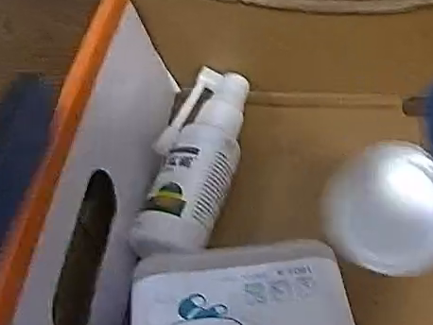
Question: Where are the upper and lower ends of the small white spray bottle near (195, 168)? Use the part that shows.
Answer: (226, 70) and (162, 265)

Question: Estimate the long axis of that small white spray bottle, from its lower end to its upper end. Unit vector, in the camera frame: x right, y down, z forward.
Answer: x=0.22, y=-0.76, z=0.61

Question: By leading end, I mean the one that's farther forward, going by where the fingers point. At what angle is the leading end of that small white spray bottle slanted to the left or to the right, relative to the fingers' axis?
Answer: Right by 12 degrees

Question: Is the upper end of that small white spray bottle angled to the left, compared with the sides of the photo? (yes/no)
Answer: No

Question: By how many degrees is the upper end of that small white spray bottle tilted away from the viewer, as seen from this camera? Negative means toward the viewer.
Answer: 38

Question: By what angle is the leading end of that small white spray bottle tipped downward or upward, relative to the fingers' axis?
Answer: Up by 13 degrees

